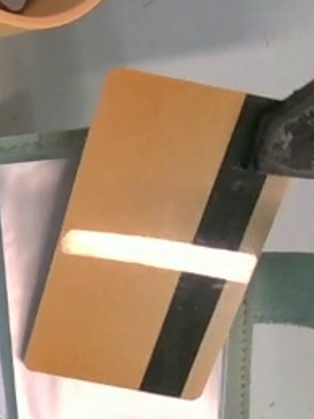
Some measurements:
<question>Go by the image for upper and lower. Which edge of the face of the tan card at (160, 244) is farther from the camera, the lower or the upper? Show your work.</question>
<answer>Normal (right, down, forward): [0.28, 0.22, -0.93]
Result: lower</answer>
